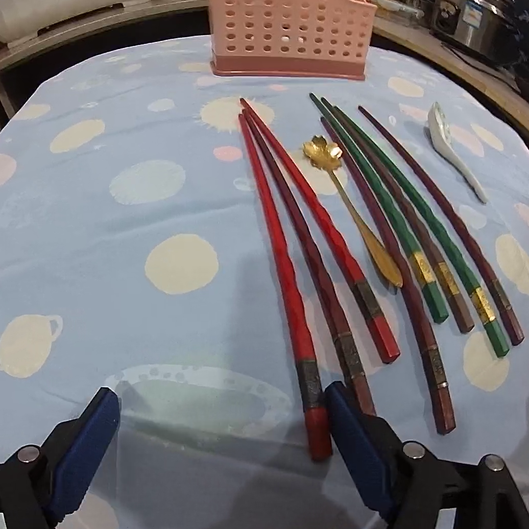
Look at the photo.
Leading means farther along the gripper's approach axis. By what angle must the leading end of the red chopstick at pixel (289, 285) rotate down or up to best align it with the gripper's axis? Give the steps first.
Ends: upper (239, 114); lower (322, 460)
Axis, lower to upper (right, down, forward): x=-0.17, y=-0.81, z=0.57
Fingers: x=-0.16, y=-0.15, z=0.98
Result: turn it 45° down
